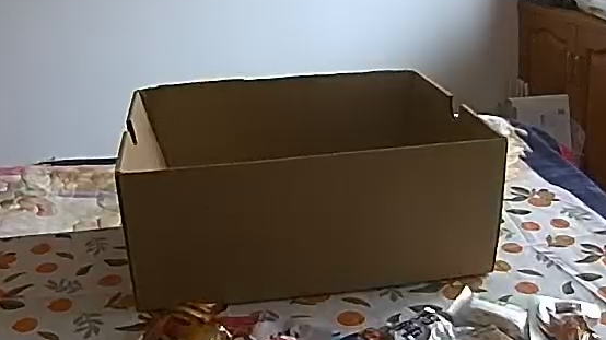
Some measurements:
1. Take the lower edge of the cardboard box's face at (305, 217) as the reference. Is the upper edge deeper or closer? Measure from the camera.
closer
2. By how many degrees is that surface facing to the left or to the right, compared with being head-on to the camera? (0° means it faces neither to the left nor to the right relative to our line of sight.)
right by 12°
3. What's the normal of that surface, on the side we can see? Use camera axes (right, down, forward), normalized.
[0.18, 0.40, -0.90]
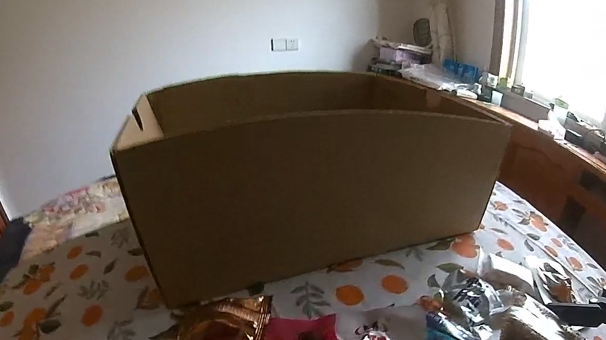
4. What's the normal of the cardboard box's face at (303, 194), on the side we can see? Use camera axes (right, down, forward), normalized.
[0.38, 0.42, -0.83]
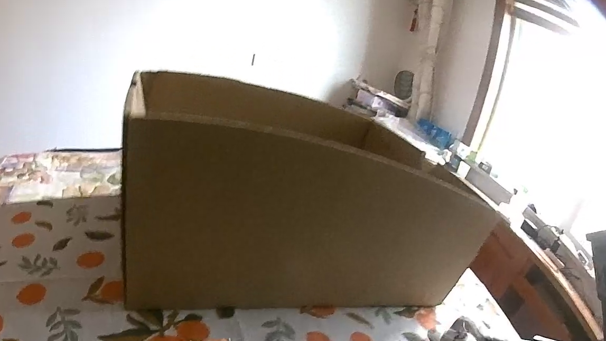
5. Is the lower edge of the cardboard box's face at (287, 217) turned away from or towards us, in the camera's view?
away
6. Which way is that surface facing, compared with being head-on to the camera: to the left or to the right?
right
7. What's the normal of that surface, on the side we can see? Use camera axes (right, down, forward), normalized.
[0.39, 0.45, -0.81]
